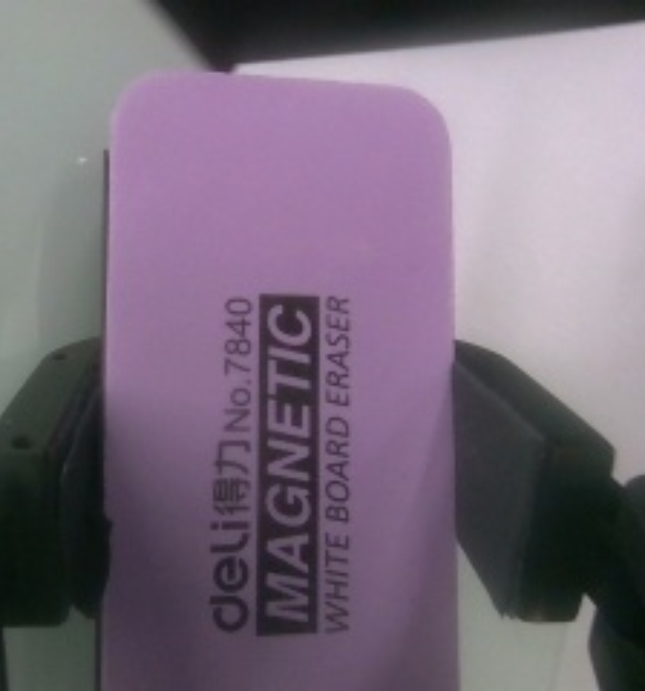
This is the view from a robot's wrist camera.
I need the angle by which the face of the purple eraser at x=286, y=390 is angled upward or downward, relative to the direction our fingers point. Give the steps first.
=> Normal (right, down, forward): (0.24, -0.08, -0.97)
Fingers: (-0.17, -0.32, 0.93)
Result: Up by 23 deg.
